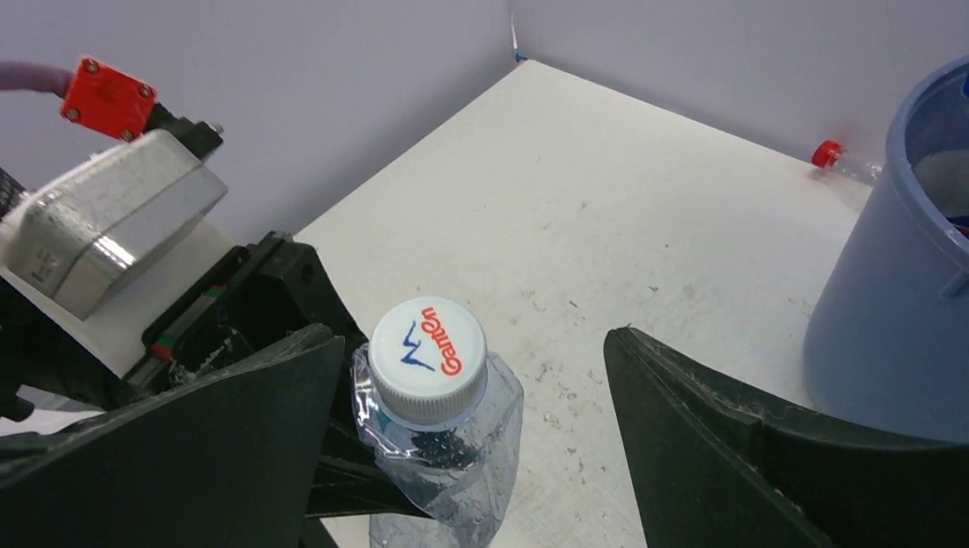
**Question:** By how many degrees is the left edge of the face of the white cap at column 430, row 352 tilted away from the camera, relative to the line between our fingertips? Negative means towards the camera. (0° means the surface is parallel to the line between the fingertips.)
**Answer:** 1

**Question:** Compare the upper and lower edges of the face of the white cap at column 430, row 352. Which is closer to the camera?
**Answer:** Lower

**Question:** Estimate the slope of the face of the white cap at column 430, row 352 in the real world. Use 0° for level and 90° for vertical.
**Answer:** 11 deg

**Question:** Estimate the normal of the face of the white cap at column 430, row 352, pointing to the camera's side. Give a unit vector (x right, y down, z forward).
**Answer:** (0.00, -0.55, -0.83)

